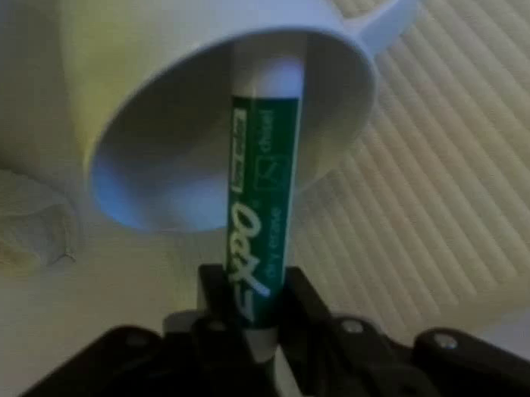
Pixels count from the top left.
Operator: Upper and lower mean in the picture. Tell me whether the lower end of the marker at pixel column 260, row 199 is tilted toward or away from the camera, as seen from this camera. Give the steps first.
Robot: Ends: lower column 251, row 361; upper column 270, row 33
Axis, upper to lower (right, down, forward): (-0.05, 0.88, 0.48)
Result: away
